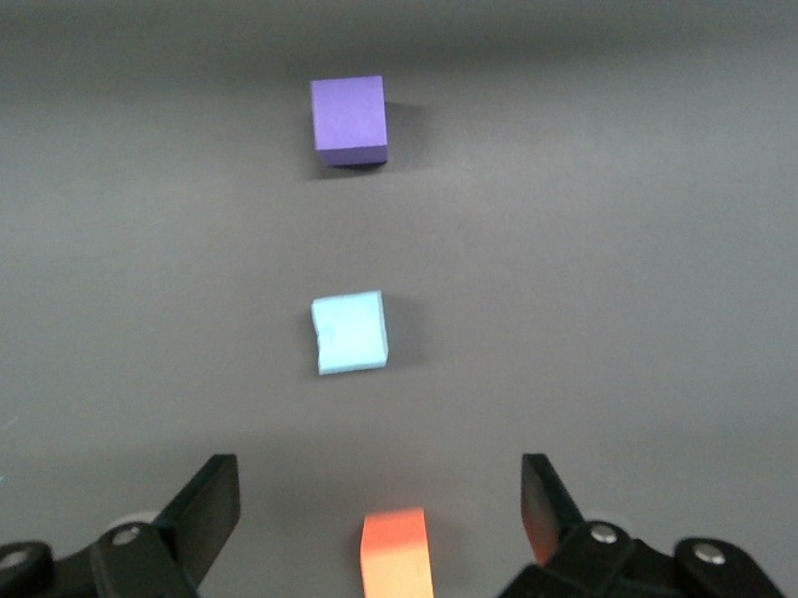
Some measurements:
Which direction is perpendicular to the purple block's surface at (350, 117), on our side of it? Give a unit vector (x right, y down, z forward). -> (0.00, 0.07, -1.00)
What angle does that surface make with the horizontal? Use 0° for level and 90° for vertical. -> 2 degrees
